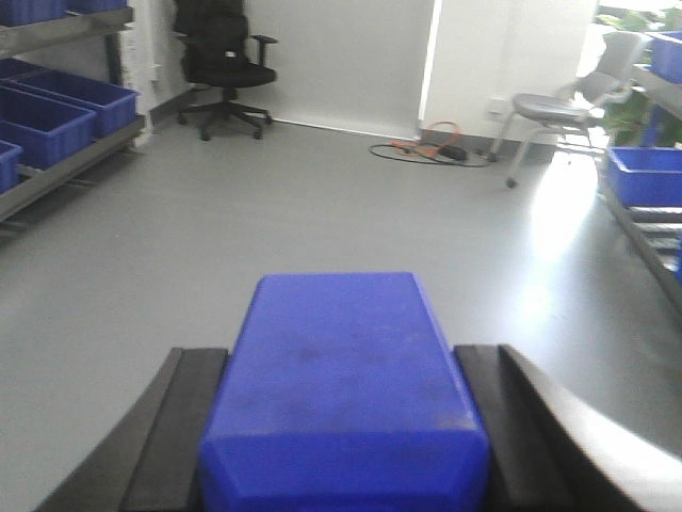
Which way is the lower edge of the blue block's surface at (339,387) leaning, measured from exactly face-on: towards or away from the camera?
towards
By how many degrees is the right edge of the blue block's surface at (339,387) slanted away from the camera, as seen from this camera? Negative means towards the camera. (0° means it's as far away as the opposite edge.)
-1
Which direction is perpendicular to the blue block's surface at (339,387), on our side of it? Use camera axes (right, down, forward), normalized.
(-0.01, -0.90, -0.43)
